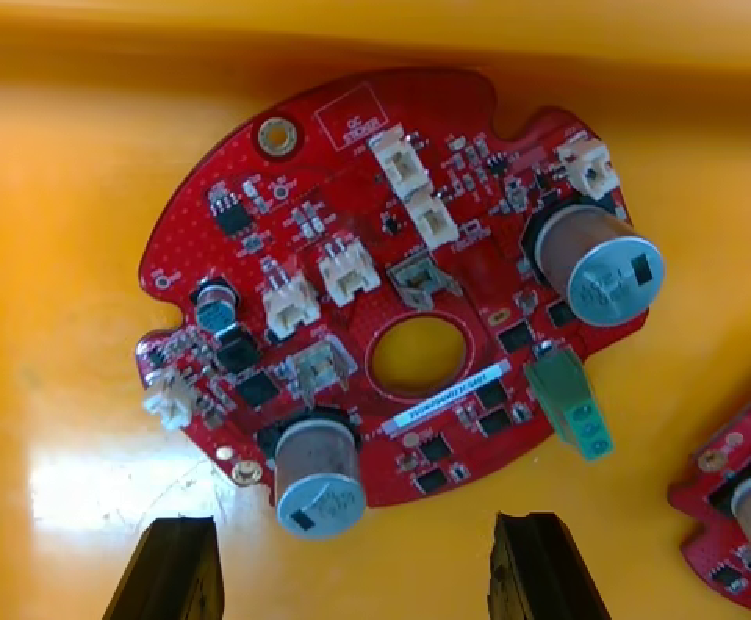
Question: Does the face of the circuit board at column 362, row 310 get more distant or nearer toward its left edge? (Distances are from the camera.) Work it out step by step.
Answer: Normal (right, down, forward): [0.15, 0.51, -0.85]
Result: nearer

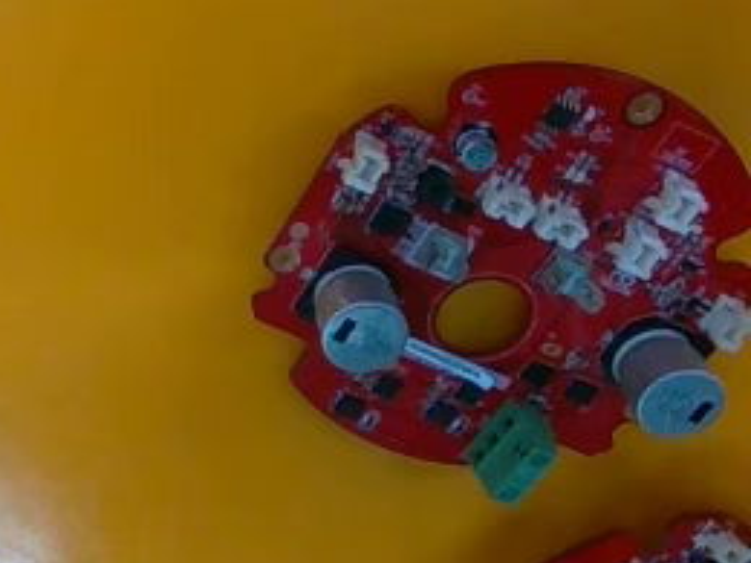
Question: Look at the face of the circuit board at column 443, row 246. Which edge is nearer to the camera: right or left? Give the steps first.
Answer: Normal (right, down, forward): [0.16, 0.54, -0.82]
Result: left

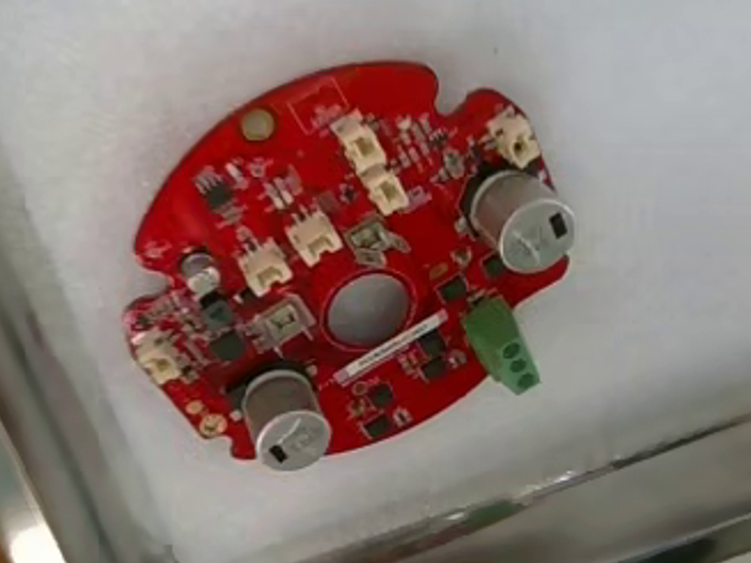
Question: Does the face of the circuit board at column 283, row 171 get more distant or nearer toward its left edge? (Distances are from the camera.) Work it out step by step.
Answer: Normal (right, down, forward): [0.34, 0.50, -0.79]
Result: nearer

